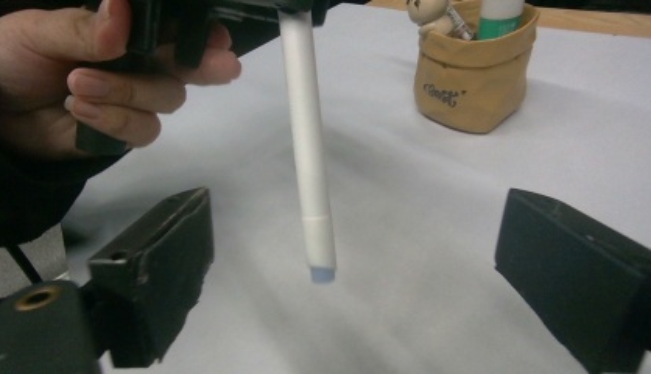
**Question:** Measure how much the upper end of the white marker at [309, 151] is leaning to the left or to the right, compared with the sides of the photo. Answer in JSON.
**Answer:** {"direction": "left", "degrees": 6}

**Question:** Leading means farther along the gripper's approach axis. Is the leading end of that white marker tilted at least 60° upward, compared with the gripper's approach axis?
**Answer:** yes

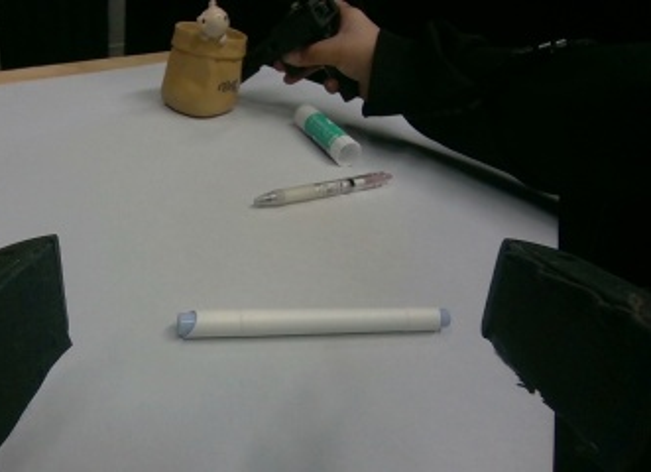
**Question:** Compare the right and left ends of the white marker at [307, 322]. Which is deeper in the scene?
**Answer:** right

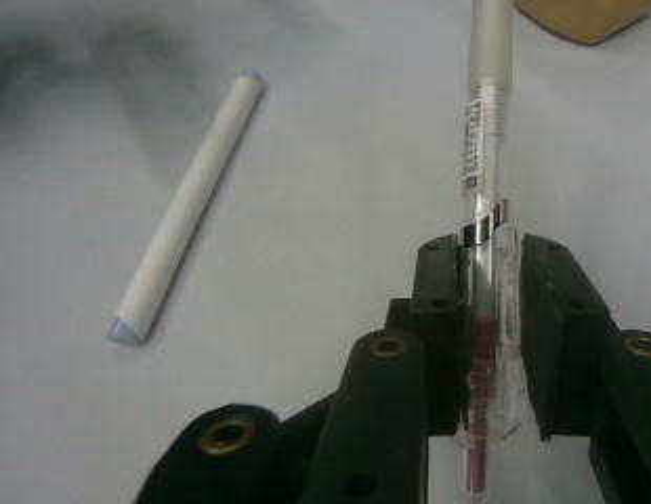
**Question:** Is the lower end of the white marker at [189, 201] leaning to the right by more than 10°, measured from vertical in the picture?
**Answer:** no

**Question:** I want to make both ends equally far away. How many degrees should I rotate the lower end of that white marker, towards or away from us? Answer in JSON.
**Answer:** {"turn": "away", "degrees": 30}

